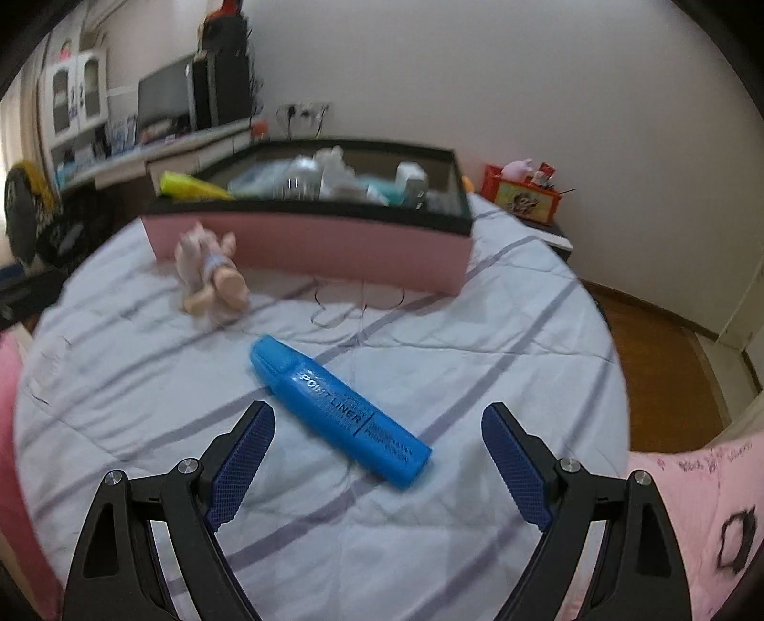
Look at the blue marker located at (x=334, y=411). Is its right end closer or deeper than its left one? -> closer
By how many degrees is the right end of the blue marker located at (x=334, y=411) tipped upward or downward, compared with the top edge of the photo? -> downward by 39°
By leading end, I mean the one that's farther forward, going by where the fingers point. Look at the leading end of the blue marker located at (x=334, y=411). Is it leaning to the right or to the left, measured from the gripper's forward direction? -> to the left
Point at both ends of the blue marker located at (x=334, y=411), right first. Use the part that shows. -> (x=418, y=474) and (x=255, y=342)
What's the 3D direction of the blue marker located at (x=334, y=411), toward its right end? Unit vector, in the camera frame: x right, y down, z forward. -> (0.79, 0.48, -0.39)
